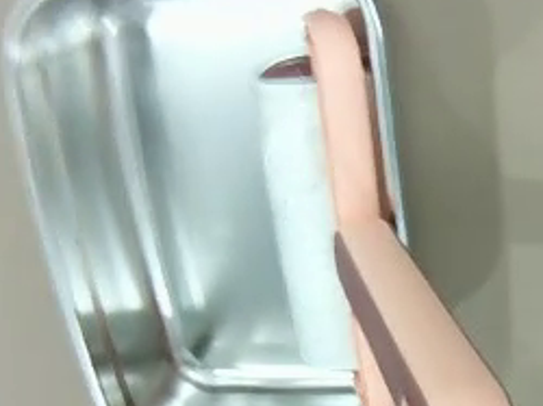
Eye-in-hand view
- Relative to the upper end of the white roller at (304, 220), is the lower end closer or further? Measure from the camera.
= Further.
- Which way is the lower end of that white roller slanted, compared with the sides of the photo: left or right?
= Right.
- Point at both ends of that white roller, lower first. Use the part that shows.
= (333, 373) and (280, 65)
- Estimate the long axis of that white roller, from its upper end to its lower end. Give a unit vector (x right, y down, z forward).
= x=0.17, y=0.93, z=0.32
